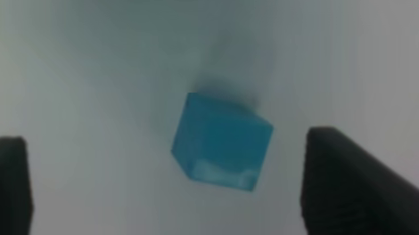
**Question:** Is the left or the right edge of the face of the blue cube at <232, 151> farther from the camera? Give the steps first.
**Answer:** Normal (right, down, forward): [0.32, 0.24, -0.92]
Result: the right edge

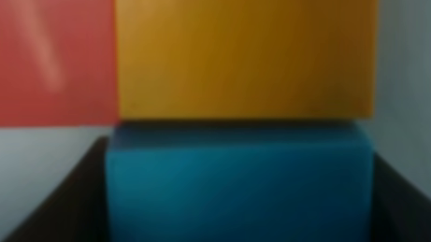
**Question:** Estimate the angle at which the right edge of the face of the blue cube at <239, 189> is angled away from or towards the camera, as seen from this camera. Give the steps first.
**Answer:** Normal (right, down, forward): [0.05, 0.37, -0.93]
Result: away from the camera by 5 deg

